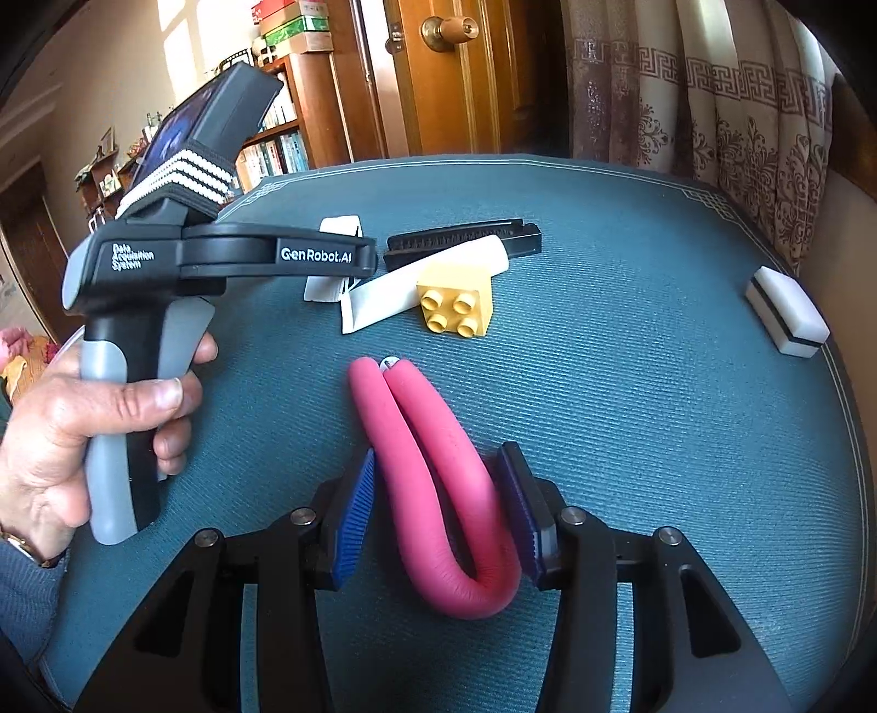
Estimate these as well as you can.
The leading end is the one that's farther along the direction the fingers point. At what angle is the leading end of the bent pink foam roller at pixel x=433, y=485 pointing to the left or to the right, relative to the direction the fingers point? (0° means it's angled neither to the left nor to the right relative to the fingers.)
25° left.
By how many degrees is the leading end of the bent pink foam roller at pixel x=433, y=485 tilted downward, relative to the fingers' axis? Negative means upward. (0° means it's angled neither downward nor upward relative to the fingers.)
-34
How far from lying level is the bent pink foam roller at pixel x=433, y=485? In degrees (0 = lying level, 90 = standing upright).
2°.
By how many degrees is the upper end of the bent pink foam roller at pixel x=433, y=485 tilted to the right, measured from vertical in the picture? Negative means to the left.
-23
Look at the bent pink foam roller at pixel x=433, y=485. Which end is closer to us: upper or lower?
Lower.
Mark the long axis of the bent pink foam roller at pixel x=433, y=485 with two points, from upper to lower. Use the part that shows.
x=379, y=351 and x=492, y=615
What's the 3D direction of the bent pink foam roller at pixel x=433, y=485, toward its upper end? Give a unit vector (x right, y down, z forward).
[-0.37, -0.68, 0.63]
